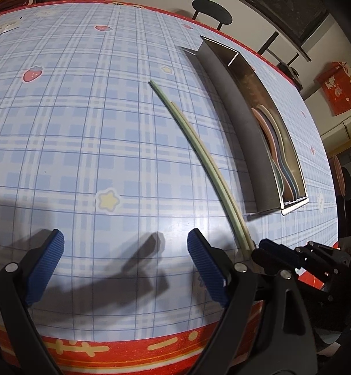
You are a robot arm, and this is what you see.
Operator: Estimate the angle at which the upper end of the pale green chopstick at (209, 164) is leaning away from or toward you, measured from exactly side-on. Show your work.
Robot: Ends: upper (150, 80); lower (250, 258)
Axis, lower to upper (right, down, forward): (-0.48, -0.88, 0.03)
Result: Away by 4 degrees.
